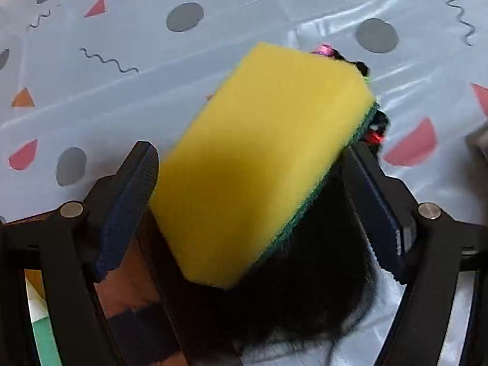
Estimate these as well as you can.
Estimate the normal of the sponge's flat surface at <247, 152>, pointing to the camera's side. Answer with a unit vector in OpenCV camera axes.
(-0.44, -0.26, -0.86)

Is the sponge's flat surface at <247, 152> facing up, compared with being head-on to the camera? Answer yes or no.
yes

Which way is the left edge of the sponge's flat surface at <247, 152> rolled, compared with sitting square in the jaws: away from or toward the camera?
away from the camera

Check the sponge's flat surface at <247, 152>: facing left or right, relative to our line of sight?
left

